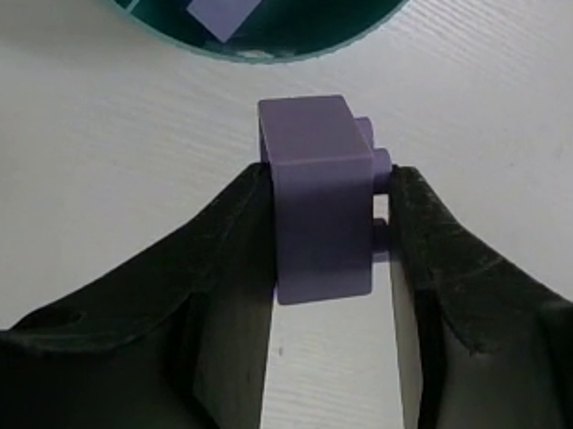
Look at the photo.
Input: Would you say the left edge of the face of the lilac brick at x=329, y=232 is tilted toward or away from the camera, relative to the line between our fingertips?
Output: Toward.
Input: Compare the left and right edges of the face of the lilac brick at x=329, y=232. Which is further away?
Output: Right.
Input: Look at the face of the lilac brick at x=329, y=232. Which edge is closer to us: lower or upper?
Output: Upper.
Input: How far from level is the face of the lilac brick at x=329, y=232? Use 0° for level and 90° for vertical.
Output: 13°.
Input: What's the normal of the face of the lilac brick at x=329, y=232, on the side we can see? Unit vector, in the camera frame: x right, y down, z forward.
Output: [0.15, 0.42, -0.89]
